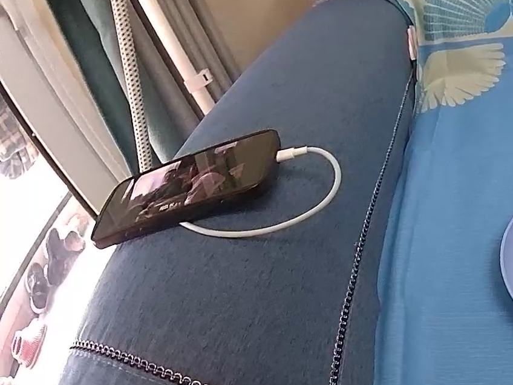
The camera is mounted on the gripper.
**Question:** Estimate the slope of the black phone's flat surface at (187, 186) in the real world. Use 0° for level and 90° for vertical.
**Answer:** 7°

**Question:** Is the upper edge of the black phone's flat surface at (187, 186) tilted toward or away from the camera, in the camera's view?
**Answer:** away from the camera

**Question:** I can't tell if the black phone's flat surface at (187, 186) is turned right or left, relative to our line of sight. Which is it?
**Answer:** left

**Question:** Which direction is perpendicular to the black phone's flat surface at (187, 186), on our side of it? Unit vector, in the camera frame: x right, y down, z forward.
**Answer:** (-0.37, -0.75, -0.55)

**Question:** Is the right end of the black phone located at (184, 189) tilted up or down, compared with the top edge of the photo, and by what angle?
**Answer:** up by 22°

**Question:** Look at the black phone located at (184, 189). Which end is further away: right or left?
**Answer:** the left end

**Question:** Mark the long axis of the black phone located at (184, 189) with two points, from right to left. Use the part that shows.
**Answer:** (283, 153) and (88, 232)

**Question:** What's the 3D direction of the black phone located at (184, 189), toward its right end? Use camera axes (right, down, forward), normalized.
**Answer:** (0.93, -0.27, -0.26)

